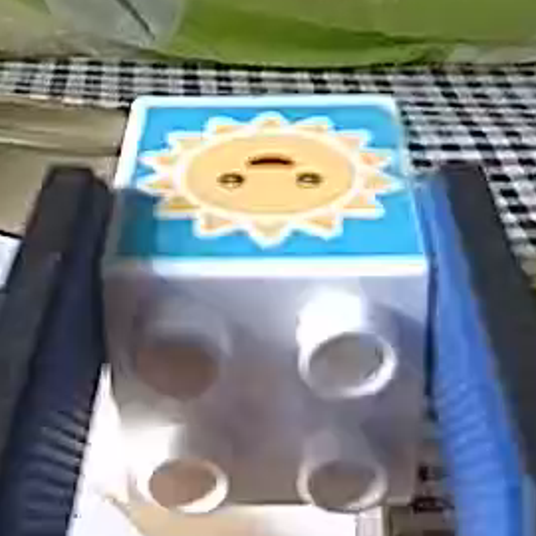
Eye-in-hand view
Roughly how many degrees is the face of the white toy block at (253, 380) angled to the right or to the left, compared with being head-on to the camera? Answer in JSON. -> {"direction": "left", "degrees": 3}
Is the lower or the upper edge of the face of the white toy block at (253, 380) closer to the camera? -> upper
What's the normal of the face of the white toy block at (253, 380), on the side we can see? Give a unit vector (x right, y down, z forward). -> x=-0.03, y=0.52, z=-0.85
